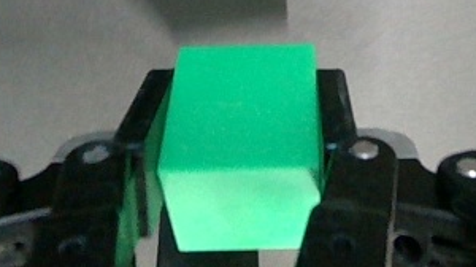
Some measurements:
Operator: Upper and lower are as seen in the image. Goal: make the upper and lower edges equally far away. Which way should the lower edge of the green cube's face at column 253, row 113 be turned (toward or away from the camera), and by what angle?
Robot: Turn it away from the camera by 37 degrees.
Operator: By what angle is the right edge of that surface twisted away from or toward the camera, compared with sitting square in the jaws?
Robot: Toward the camera by 1 degree.
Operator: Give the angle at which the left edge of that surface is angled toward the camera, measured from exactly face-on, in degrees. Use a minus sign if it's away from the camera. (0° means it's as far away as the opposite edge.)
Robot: -5
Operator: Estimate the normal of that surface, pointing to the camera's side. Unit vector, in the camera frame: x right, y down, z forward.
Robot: [-0.08, -0.57, -0.81]
